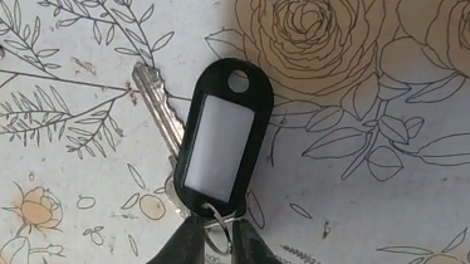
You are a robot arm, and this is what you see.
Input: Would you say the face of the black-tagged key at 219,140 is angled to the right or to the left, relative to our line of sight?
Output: left
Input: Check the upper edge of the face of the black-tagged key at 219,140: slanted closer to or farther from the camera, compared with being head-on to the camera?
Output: closer
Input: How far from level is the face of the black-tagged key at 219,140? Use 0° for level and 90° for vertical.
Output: 9 degrees
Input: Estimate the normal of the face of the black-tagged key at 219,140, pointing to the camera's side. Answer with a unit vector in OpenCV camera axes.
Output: (-0.24, 0.21, -0.95)
